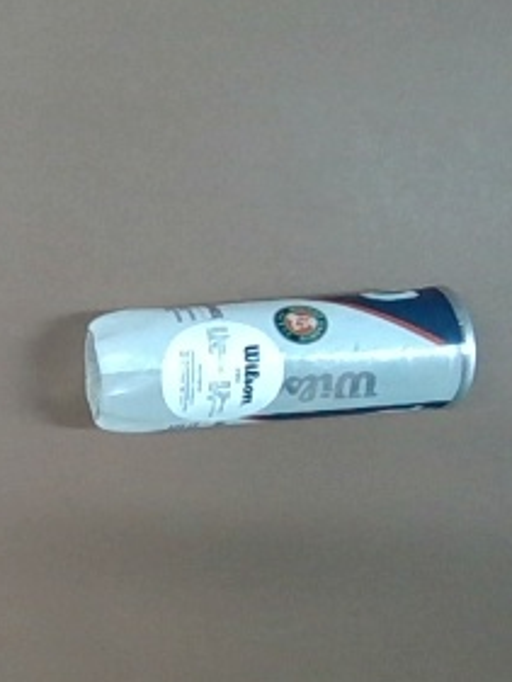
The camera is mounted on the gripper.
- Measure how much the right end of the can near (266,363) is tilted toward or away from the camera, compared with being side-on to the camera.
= 19° away from the camera
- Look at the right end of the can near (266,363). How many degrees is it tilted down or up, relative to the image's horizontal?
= 6° up
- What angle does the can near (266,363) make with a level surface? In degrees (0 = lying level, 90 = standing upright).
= 0°
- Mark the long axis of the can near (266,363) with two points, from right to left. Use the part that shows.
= (473,341) and (85,382)
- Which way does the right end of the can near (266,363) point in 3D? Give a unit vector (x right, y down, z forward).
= (0.95, -0.10, 0.30)
